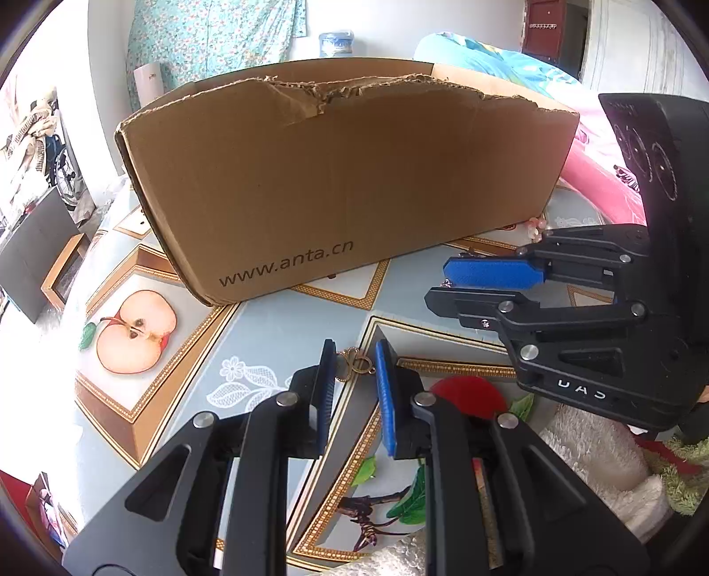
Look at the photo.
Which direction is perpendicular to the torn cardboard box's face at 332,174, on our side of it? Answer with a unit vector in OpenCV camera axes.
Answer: [0.36, 0.74, -0.56]
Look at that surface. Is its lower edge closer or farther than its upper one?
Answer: farther
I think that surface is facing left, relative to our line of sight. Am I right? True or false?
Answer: false
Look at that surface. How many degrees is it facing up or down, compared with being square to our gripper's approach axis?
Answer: down by 36 deg
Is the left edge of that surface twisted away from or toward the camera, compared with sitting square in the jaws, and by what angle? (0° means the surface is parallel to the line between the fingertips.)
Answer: toward by 21 deg
